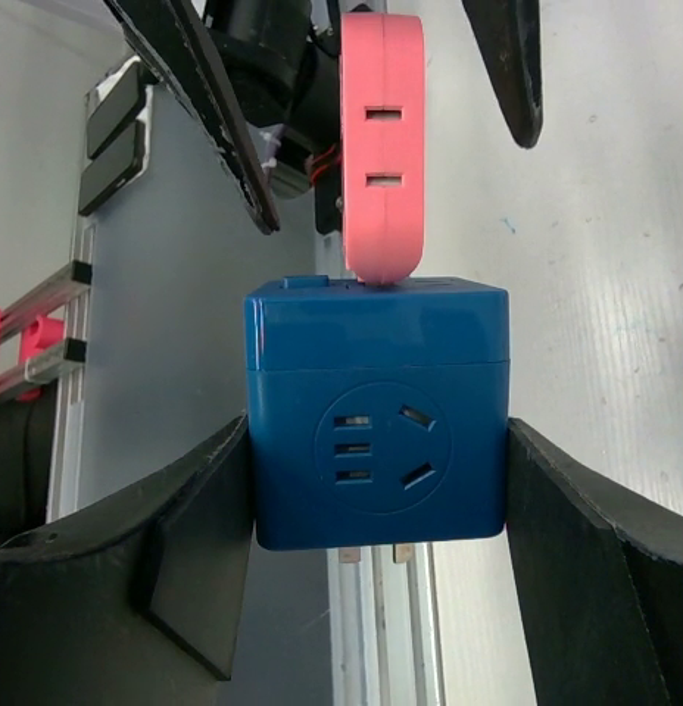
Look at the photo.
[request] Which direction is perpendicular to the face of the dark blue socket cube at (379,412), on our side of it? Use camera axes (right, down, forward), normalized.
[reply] (0.02, 0.16, -0.99)
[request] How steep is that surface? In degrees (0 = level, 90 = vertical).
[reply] 49°.
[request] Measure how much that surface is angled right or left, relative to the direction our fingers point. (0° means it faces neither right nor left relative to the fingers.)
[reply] 8° right.
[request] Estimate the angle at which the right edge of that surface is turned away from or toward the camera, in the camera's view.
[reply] 5° away.
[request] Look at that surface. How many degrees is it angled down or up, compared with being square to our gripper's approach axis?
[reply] 40° up.
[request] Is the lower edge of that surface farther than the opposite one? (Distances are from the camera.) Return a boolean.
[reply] True
